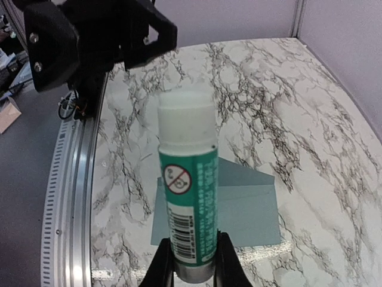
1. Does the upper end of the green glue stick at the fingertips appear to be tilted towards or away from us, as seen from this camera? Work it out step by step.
Ends: upper (185,89); lower (195,283)
Axis, lower to upper (right, down, forward): (-0.05, -0.96, -0.29)
Result: towards us
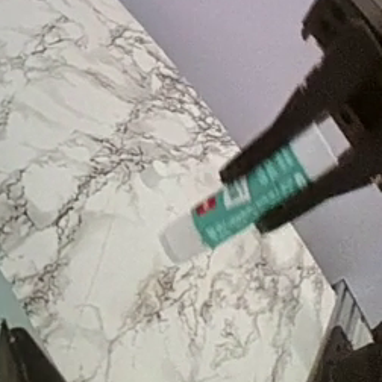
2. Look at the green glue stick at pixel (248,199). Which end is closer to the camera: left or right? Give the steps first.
Ends: right (326,140); left (167,252)
Axis, left to right (right, down, forward): (0.82, -0.53, -0.22)
Result: the right end
